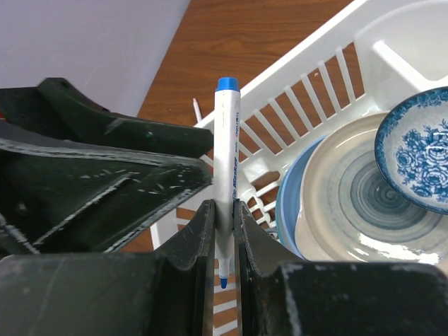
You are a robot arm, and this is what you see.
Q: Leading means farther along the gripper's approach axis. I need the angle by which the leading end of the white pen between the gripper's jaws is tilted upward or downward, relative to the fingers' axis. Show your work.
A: Ends: upper (227, 77); lower (224, 288)
Axis, lower to upper (right, down, forward): (0.02, -0.99, -0.12)
Fingers: (0.01, -0.76, 0.65)
Result: 48 degrees upward
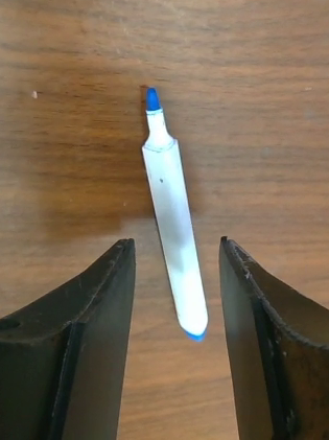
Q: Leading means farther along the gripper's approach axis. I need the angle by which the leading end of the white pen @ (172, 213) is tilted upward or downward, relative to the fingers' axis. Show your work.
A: Ends: upper (148, 88); lower (197, 340)
Axis, lower to upper (right, down, forward): (-0.17, -0.82, -0.54)
Fingers: (0.02, -0.81, 0.59)
Result: 70 degrees upward
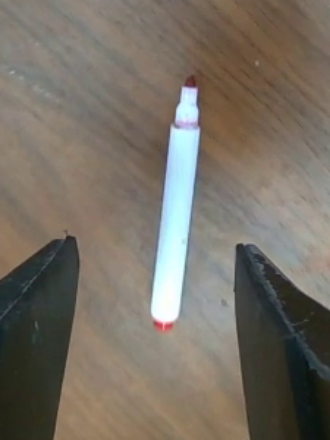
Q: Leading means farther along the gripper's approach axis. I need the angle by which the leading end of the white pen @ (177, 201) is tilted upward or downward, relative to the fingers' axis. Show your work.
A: Ends: upper (191, 76); lower (163, 329)
Axis, lower to upper (right, down, forward): (0.10, -0.93, -0.36)
Fingers: (0.02, -0.81, 0.59)
Result: 57 degrees upward
